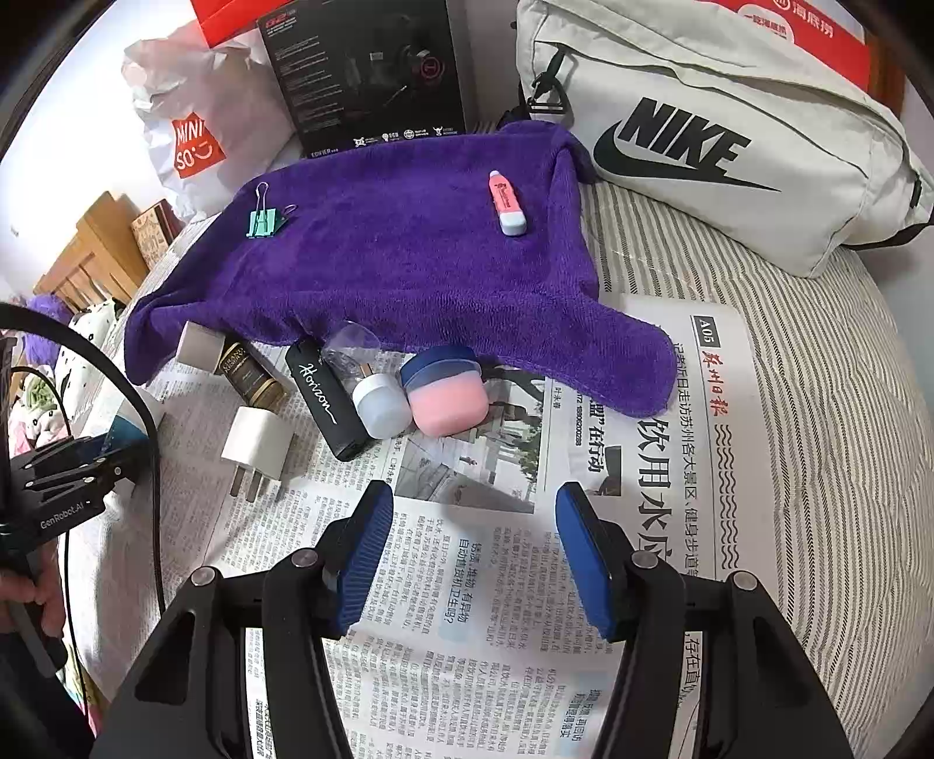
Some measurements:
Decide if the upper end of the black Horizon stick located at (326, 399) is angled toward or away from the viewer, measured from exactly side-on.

away

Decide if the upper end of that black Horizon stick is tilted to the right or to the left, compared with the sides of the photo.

left

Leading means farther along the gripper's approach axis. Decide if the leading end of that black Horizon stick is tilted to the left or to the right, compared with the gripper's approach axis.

left

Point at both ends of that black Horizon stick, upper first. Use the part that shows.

(296, 341) and (358, 456)

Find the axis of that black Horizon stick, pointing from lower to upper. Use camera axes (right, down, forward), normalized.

x=-0.59, y=-0.65, z=0.48

